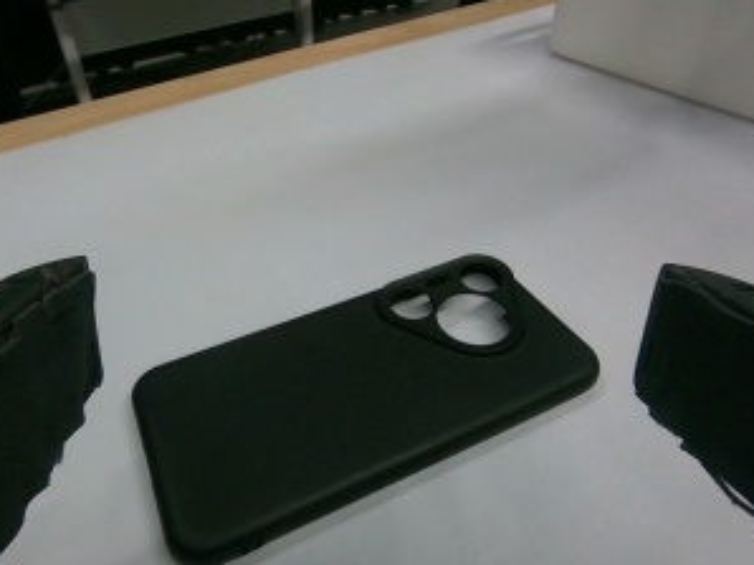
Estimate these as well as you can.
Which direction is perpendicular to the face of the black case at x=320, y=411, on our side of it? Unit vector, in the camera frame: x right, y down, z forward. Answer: [0.04, -0.72, -0.69]
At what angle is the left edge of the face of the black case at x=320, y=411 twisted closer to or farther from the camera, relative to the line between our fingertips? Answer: 2 degrees farther from the camera
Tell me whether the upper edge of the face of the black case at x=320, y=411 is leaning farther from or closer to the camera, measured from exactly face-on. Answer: farther from the camera
